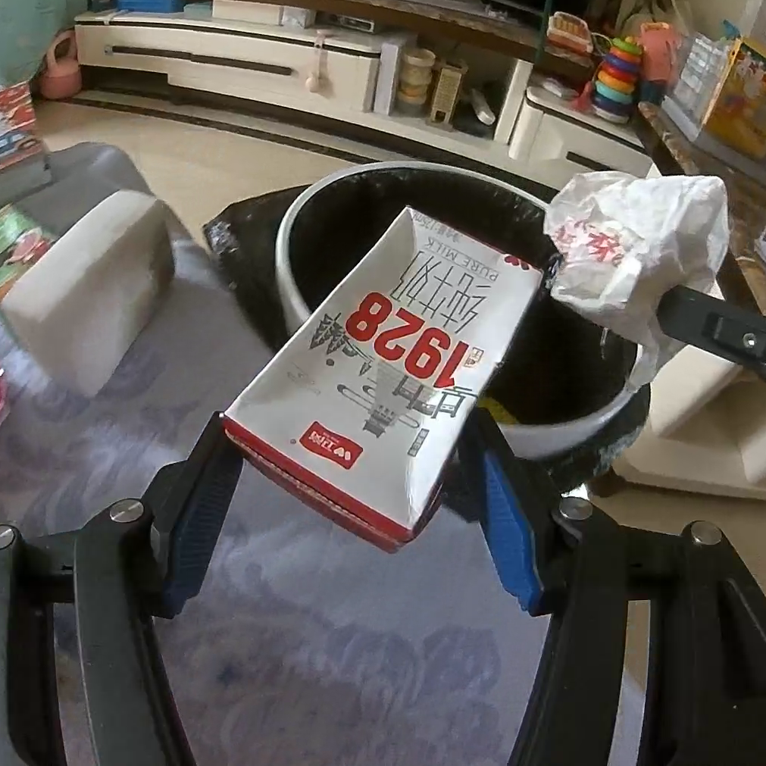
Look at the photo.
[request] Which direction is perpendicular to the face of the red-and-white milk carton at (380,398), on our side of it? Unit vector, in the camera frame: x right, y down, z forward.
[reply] (0.13, -0.48, -0.87)
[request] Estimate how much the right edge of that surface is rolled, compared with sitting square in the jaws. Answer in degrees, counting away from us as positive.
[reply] 3
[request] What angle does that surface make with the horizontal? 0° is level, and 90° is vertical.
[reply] 4 deg
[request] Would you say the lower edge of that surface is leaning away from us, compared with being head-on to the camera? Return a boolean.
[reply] false
